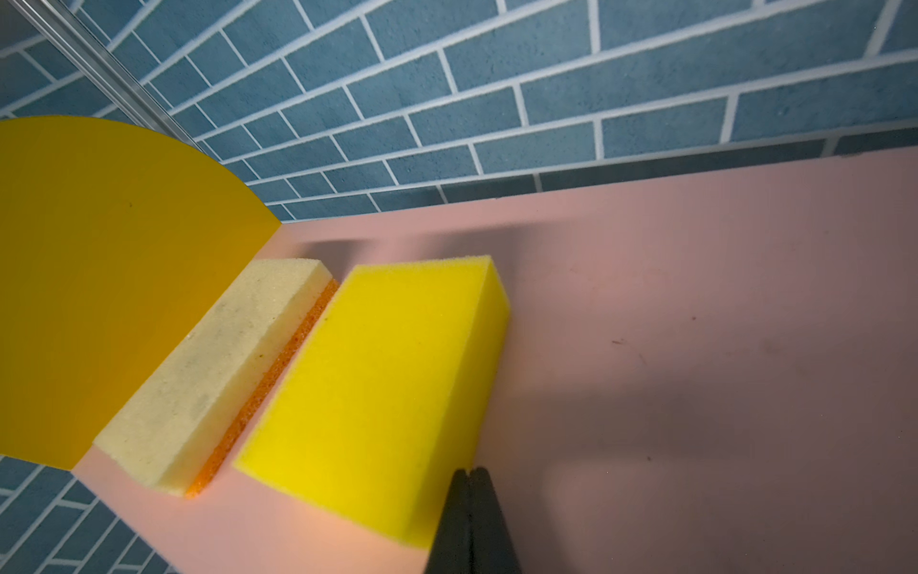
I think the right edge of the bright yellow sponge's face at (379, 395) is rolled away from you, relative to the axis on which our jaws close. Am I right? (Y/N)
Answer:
N
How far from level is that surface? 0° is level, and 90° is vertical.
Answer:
2 deg
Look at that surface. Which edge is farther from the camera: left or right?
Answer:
the left edge
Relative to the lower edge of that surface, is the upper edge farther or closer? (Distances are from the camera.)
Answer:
farther
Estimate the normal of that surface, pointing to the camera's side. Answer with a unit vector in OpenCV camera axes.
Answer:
[-0.35, -0.63, -0.69]
